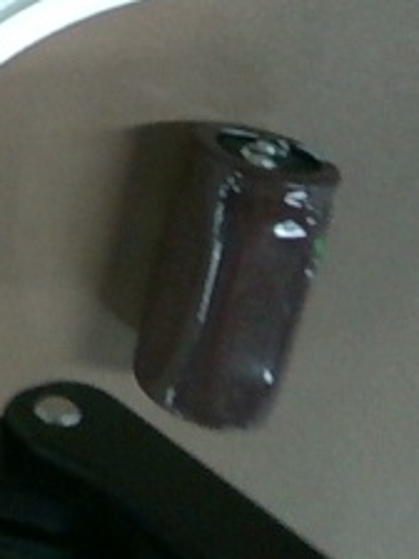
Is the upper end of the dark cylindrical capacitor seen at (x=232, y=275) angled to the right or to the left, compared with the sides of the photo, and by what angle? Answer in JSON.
{"direction": "right", "degrees": 15}

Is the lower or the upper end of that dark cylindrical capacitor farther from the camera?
the lower end

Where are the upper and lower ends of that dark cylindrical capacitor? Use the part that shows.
(x=269, y=134) and (x=194, y=422)

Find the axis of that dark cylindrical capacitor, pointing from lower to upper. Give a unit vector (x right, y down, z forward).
x=0.26, y=-0.88, z=-0.40

